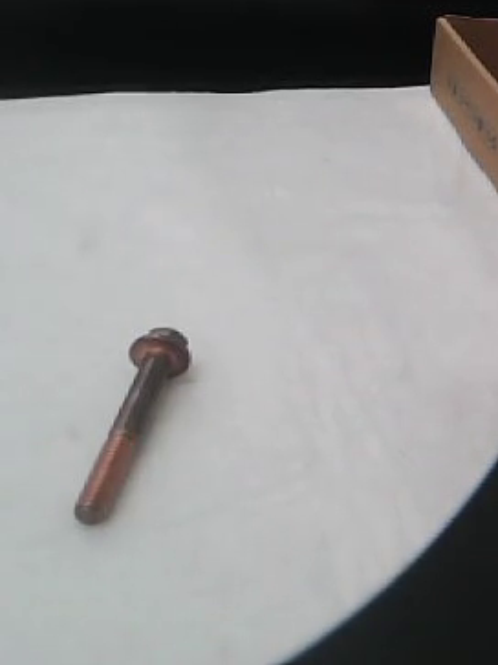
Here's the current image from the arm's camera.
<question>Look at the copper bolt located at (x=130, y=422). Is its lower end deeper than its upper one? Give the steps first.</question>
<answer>Ends: lower (x=86, y=523); upper (x=172, y=329)
Axis, upper to lower (right, down, forward): (-0.20, 0.69, -0.69)
Result: No</answer>
